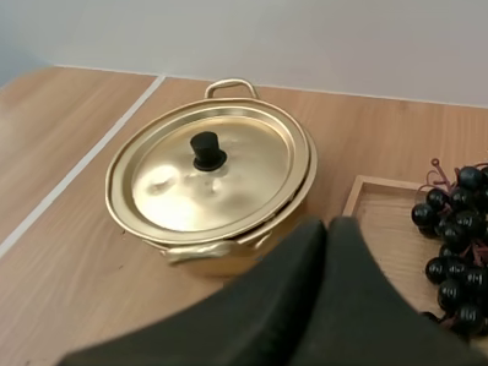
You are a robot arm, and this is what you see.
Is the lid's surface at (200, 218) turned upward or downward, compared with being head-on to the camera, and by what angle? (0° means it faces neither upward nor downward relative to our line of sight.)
38 degrees upward
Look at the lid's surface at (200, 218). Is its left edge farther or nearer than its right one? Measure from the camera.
Farther
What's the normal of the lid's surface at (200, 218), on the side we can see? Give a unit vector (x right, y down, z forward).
[-0.23, -0.64, -0.73]
